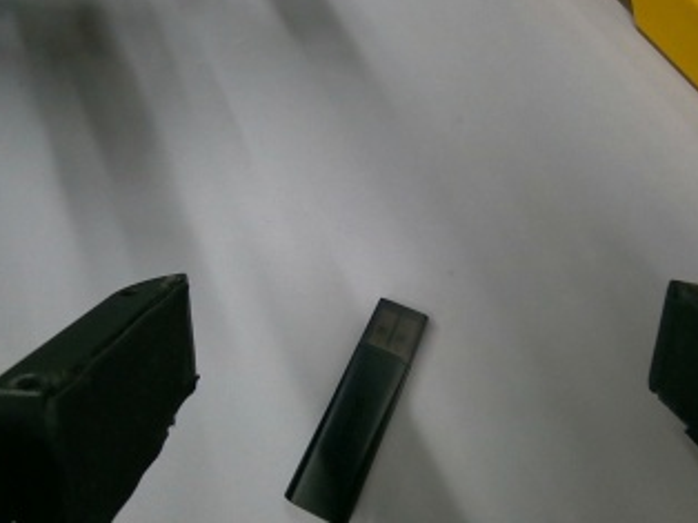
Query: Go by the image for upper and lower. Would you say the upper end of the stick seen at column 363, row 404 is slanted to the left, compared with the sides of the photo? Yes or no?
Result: no
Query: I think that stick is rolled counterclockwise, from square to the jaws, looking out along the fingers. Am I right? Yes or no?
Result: no
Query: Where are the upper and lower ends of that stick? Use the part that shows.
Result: column 407, row 306 and column 313, row 514
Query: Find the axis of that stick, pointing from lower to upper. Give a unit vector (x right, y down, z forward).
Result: [0.43, -0.84, 0.32]
